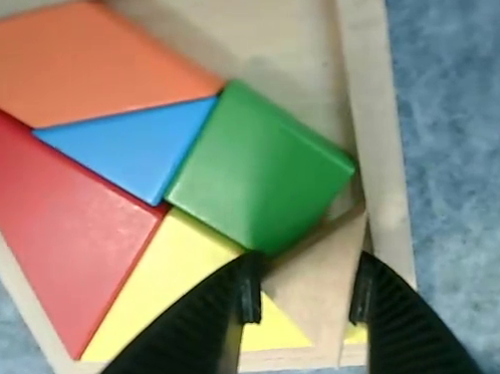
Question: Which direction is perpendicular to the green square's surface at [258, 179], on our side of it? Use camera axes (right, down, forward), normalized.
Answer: x=-0.18, y=0.45, z=-0.88

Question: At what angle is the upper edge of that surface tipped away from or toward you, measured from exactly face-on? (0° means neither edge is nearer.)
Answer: toward by 26°

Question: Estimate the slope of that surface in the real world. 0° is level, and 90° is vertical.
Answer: 1°

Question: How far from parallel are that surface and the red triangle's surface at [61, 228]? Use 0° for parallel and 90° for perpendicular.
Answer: 2°

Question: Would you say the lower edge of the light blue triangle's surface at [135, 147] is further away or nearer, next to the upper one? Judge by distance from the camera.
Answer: further away

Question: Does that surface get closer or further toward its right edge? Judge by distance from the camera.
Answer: closer

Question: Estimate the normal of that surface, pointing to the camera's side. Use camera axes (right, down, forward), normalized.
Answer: x=-0.21, y=0.43, z=-0.88

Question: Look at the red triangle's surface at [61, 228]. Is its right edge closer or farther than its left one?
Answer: closer

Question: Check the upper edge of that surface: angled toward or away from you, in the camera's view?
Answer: toward

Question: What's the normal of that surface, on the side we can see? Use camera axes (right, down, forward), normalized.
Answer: x=-0.22, y=0.44, z=-0.87

